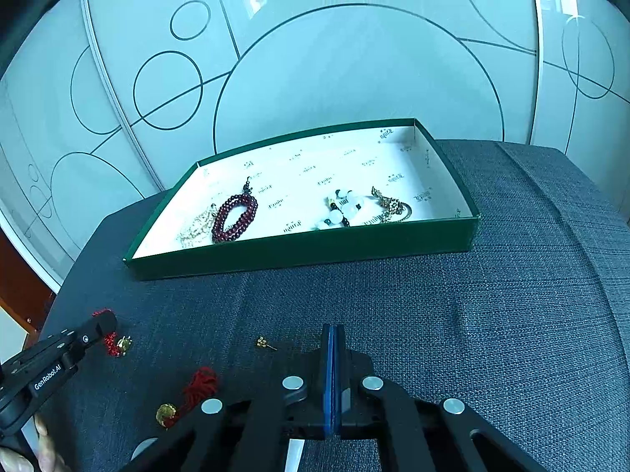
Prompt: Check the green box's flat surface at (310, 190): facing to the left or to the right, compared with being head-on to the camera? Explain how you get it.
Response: Normal (right, down, forward): (-0.23, -0.70, -0.67)
Result: Left

